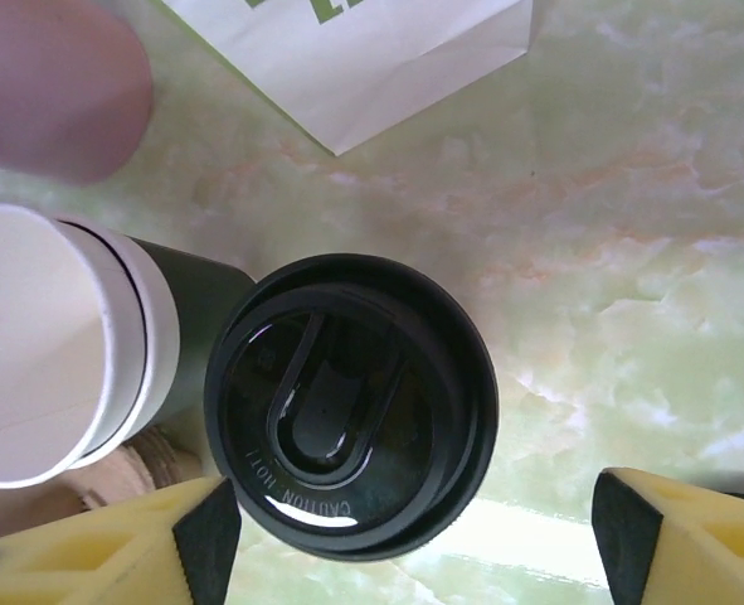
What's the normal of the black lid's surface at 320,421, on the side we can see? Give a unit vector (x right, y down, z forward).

x=-0.29, y=0.06, z=-0.96

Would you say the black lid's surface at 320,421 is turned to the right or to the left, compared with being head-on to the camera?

left

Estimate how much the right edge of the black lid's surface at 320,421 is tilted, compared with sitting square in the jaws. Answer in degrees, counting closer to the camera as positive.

12

